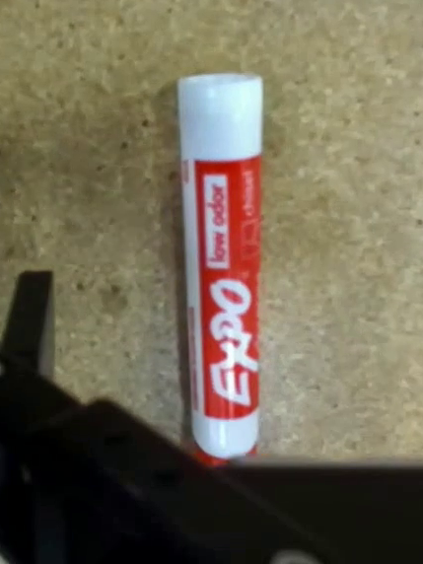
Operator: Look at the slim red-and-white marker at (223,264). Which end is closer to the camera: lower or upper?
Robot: Upper.
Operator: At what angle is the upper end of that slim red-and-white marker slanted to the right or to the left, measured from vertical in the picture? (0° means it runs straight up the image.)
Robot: 1 deg left.
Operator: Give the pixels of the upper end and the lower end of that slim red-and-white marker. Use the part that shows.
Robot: (221,73) and (226,463)
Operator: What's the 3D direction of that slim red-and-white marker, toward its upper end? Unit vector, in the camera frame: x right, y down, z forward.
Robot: x=-0.01, y=-0.92, z=-0.38
